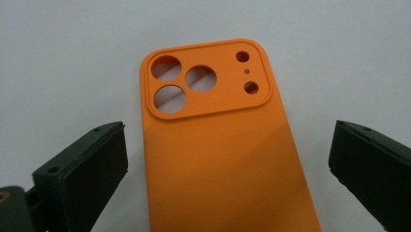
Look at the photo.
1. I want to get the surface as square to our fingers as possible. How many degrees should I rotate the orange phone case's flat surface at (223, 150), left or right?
turn it left by 1°
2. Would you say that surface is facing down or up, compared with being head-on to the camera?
up
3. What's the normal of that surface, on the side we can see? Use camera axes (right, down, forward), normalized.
(0.01, -0.31, -0.95)
